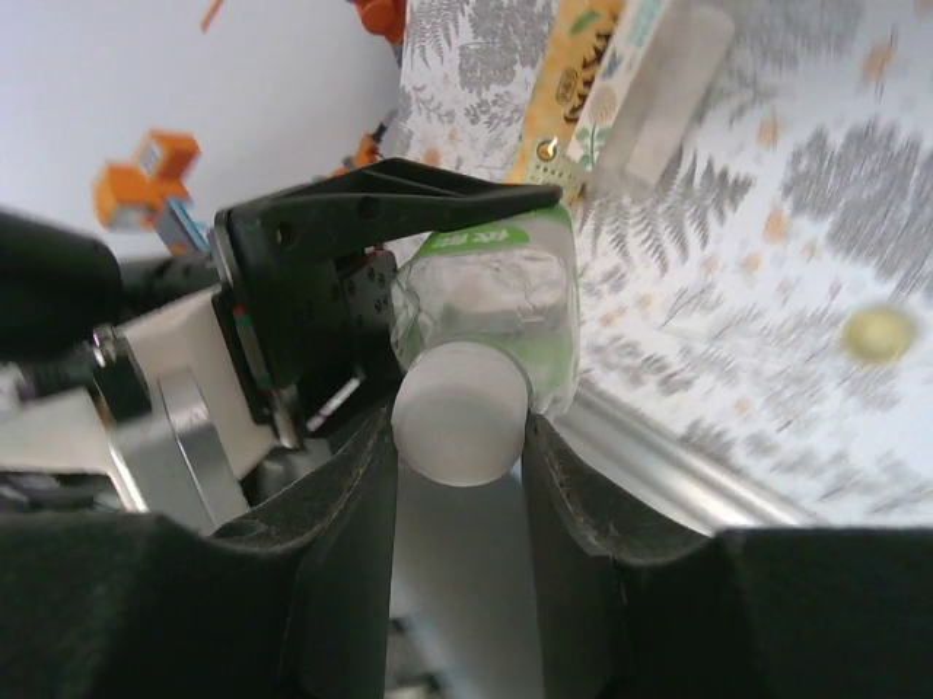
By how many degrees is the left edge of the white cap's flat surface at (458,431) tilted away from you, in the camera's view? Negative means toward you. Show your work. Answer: Normal (right, down, forward): x=-0.06, y=0.25, z=-0.97
Result: 5
